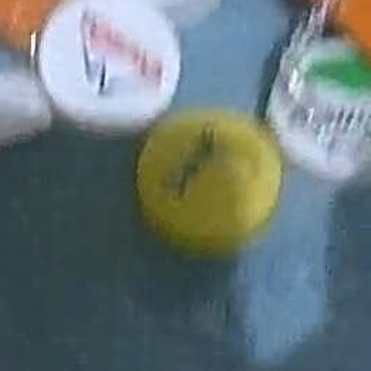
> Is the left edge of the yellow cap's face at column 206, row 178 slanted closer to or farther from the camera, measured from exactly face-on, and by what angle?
farther by 2°
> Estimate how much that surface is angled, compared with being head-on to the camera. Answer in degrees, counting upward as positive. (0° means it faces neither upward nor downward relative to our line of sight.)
18
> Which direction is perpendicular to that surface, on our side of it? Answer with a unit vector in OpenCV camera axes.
(-0.05, -0.30, -0.95)
